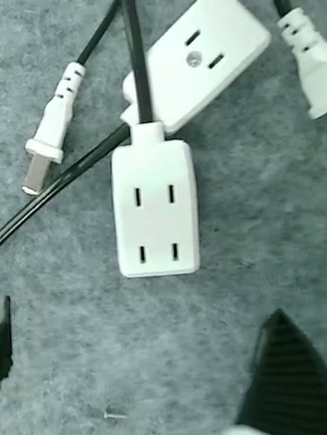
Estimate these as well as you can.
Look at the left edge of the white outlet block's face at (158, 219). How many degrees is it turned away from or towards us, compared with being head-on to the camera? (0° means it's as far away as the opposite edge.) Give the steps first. Normal (right, down, forward): x=0.15, y=0.06, z=-0.99
Result: Towards by 8°
